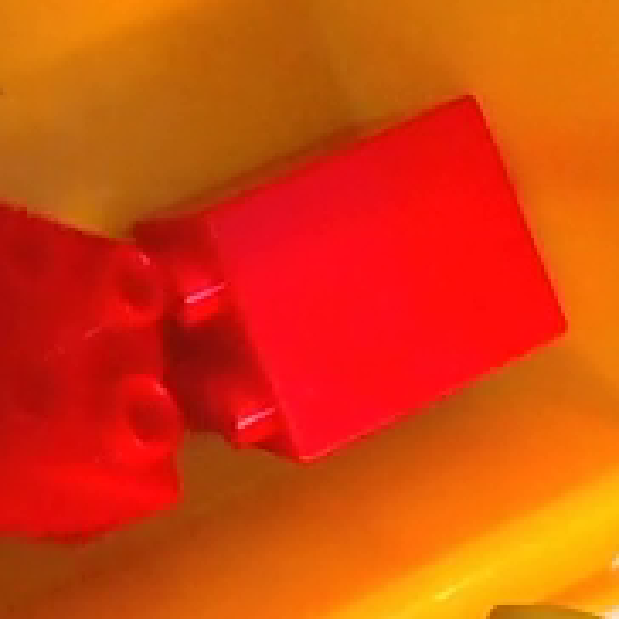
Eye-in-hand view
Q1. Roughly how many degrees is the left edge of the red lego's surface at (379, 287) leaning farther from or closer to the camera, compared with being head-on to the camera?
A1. 22° closer.

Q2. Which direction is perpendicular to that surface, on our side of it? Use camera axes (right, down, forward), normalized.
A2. x=0.32, y=-0.04, z=-0.95

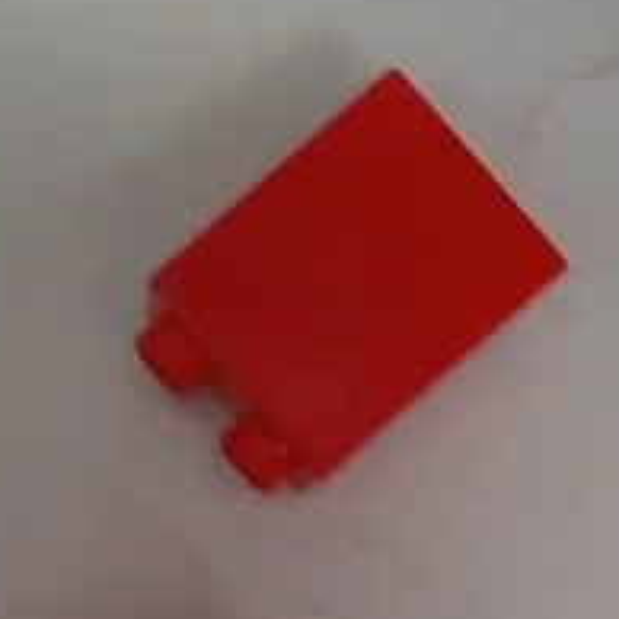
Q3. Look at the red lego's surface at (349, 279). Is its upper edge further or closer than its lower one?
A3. Further.

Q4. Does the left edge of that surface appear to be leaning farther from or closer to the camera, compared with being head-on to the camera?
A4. Closer.

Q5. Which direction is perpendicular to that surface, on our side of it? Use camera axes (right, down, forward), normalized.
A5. x=0.15, y=-0.25, z=-0.96

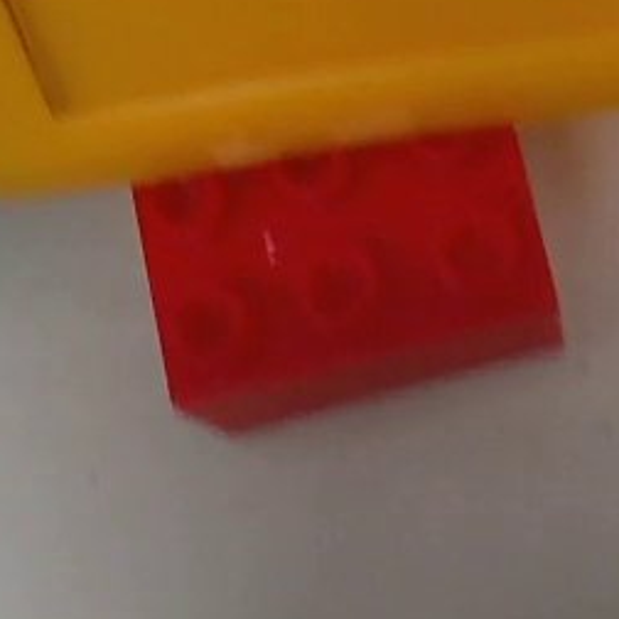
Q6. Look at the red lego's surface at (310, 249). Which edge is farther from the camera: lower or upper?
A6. Upper.

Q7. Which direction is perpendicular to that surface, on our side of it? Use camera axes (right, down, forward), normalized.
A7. x=-0.30, y=-0.17, z=-0.94

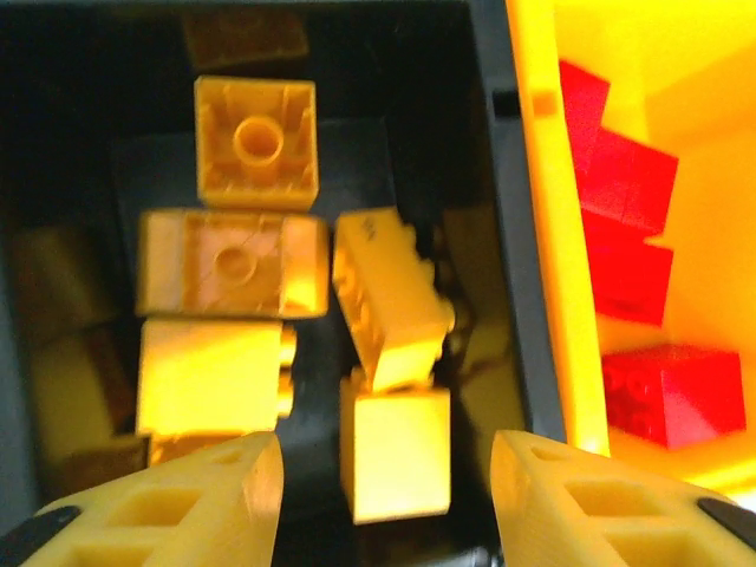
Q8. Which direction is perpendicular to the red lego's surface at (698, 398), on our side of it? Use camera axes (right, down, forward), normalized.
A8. x=0.22, y=-0.01, z=-0.98

